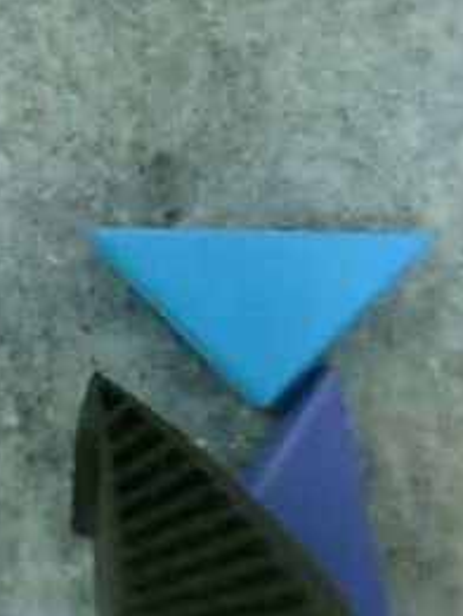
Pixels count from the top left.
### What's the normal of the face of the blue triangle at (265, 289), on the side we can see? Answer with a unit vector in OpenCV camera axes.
[0.24, -0.12, -0.96]

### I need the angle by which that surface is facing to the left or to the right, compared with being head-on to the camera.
To the right by 16°.

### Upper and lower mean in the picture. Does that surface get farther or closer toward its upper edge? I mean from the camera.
Farther.

